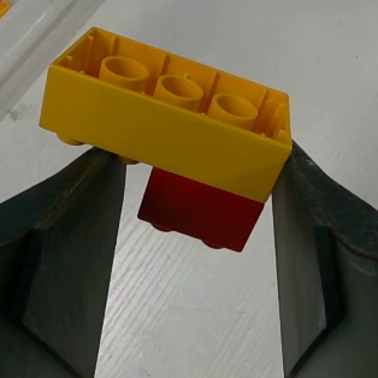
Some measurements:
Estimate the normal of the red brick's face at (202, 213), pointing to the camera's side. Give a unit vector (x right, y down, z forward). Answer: (-0.16, 0.56, -0.81)
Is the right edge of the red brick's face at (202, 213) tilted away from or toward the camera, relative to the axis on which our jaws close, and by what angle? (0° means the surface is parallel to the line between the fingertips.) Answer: 7 deg toward the camera
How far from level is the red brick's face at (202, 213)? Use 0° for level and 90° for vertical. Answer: 45 deg
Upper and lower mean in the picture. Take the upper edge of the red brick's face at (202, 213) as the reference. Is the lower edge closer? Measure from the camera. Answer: nope
